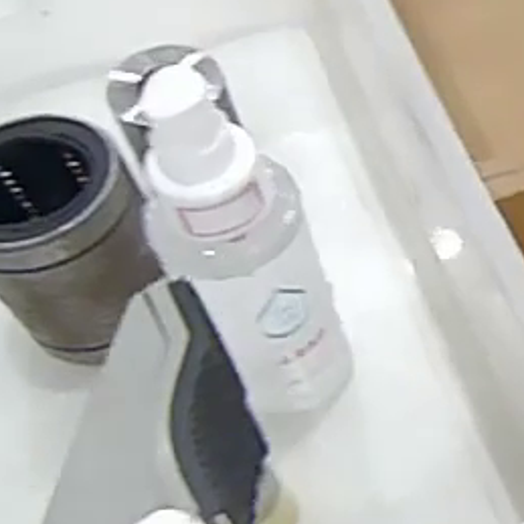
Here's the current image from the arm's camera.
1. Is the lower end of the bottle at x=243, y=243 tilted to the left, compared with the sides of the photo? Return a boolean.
False
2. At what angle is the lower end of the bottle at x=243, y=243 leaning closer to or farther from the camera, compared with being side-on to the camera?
Farther from the camera by 47 deg
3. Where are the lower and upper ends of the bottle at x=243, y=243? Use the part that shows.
x=326, y=408 and x=158, y=68
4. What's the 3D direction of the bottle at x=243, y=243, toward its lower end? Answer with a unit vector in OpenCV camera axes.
x=0.28, y=0.63, z=0.72
